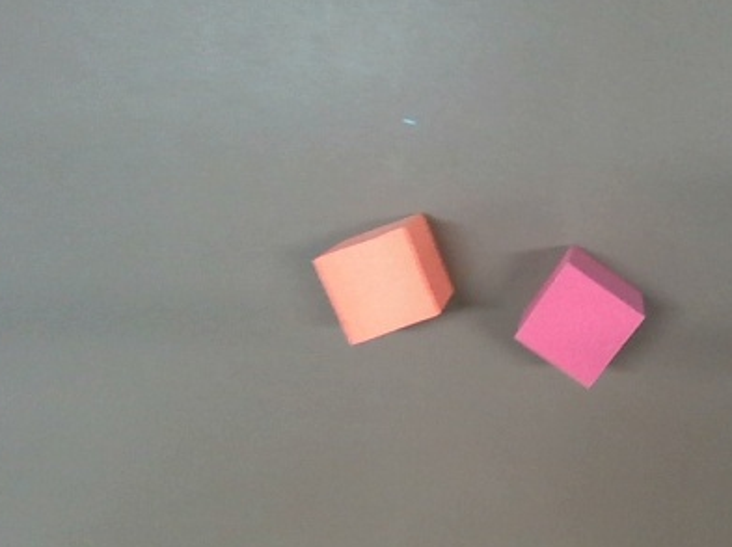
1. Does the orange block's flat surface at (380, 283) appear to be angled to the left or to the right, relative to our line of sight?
left
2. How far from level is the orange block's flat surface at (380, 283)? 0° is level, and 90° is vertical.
1 deg
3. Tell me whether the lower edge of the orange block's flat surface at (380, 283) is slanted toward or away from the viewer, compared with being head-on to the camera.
away
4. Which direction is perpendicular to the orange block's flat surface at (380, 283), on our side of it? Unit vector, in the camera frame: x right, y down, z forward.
[-0.25, 0.21, -0.95]
